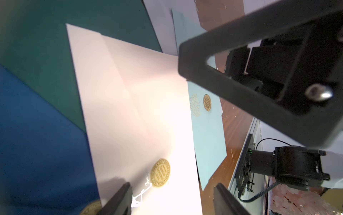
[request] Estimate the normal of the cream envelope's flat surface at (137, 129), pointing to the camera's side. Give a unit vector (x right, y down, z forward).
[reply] [0.71, -0.07, -0.70]
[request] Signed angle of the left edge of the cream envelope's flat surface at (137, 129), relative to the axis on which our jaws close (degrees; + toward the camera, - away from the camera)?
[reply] 45
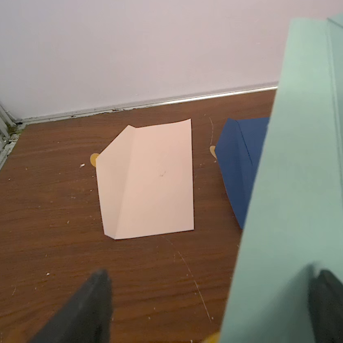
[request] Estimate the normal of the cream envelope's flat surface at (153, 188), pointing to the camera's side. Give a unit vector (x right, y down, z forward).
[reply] [-0.19, -0.64, -0.74]
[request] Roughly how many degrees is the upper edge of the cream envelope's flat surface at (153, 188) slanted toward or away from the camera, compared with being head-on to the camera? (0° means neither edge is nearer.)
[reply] 39 deg away
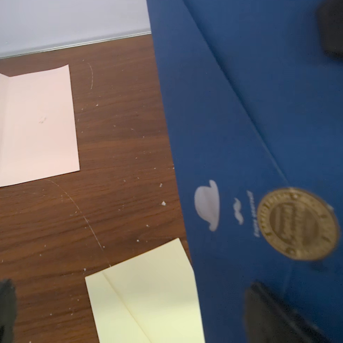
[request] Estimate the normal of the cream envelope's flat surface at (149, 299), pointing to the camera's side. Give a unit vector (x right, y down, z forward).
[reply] [0.12, -0.49, -0.86]
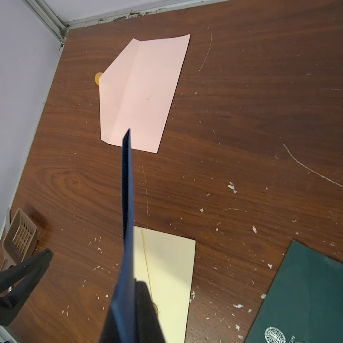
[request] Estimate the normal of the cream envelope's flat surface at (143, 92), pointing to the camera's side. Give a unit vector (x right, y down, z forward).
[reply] [-0.25, -0.27, -0.93]
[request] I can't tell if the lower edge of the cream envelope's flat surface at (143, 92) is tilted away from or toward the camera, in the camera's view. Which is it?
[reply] toward
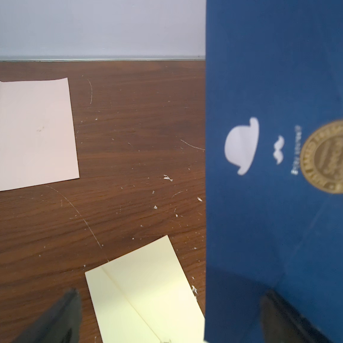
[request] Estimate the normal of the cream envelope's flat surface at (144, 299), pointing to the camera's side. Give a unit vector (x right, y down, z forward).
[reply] [0.18, -0.54, -0.82]
